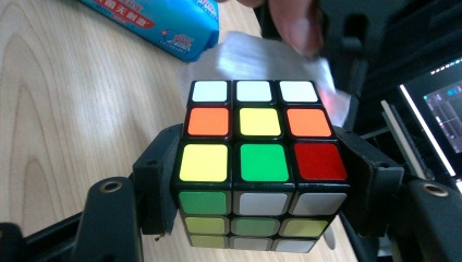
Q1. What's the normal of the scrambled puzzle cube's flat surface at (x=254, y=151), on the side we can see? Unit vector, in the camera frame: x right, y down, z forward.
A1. [-0.03, -0.65, -0.76]

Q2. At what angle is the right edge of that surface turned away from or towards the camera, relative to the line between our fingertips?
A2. Towards the camera by 2 degrees

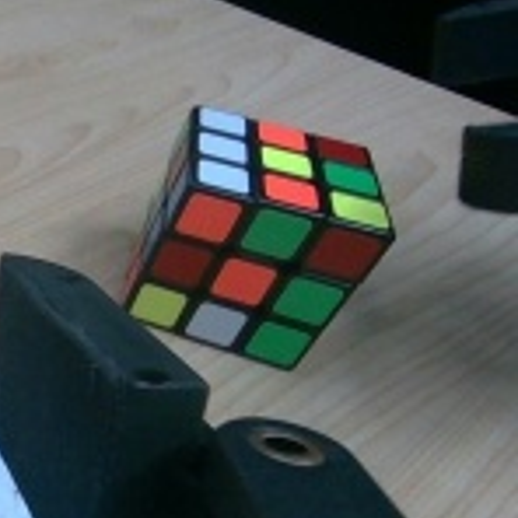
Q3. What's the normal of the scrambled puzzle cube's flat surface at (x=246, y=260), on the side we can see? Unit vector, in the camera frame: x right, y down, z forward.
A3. [0.07, 0.57, -0.82]

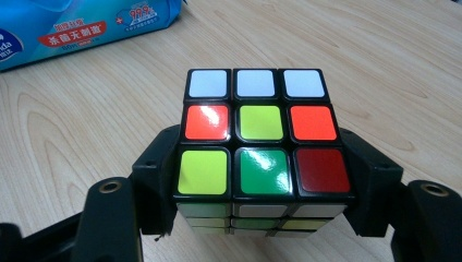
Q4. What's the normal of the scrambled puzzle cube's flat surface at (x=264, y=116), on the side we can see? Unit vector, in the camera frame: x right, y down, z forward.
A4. [-0.02, -0.49, -0.87]

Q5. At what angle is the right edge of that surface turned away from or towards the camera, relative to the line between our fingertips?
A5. Towards the camera by 2 degrees

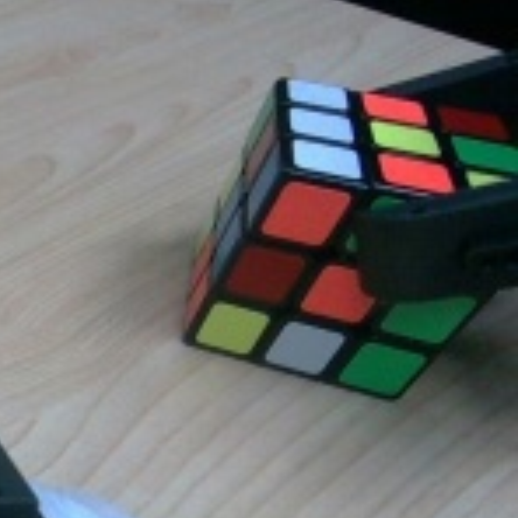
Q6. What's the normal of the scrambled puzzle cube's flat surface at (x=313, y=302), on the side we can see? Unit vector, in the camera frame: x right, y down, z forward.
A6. [-0.01, 0.55, -0.84]

